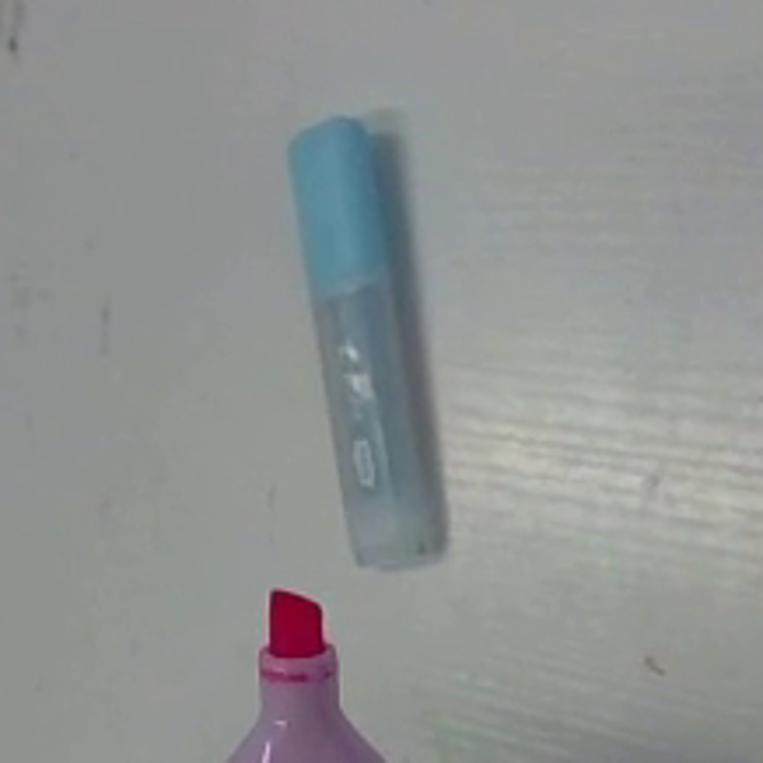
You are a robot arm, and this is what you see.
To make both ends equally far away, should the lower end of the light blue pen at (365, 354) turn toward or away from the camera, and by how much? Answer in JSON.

{"turn": "away", "degrees": 12}

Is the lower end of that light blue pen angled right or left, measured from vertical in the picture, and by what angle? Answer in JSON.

{"direction": "right", "degrees": 9}

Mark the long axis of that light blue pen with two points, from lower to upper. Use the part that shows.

(399, 567) and (327, 121)

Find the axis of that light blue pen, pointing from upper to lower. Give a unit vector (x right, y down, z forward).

(0.16, 0.97, -0.18)

